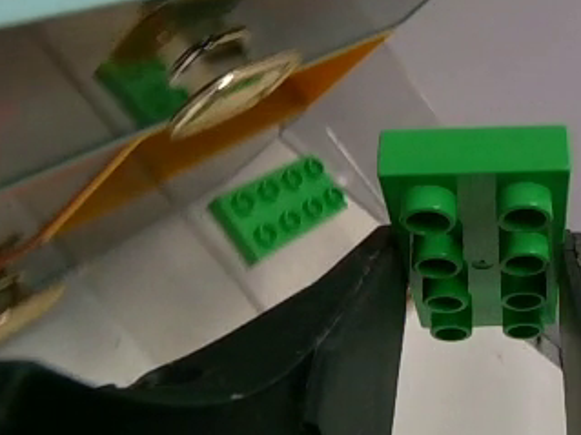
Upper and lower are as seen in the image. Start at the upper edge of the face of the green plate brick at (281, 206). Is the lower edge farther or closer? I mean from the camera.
closer
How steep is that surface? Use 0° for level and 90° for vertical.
2°
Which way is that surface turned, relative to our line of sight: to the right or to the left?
right
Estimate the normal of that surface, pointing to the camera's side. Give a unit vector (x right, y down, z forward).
(0.55, -0.44, -0.71)
